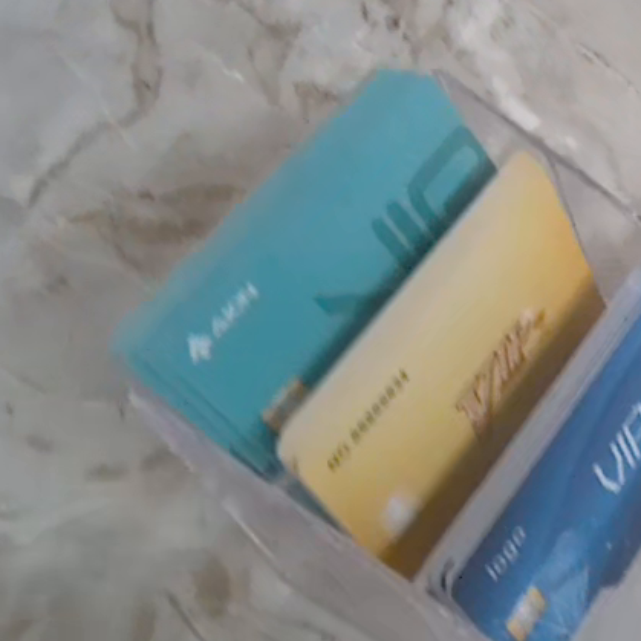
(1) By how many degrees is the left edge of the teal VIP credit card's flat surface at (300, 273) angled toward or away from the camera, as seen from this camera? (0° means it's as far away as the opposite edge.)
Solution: toward the camera by 25°
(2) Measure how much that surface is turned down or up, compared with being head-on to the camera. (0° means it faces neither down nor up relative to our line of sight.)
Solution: up by 4°
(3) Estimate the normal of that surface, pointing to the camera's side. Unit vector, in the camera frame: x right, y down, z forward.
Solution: [0.43, -0.03, -0.90]
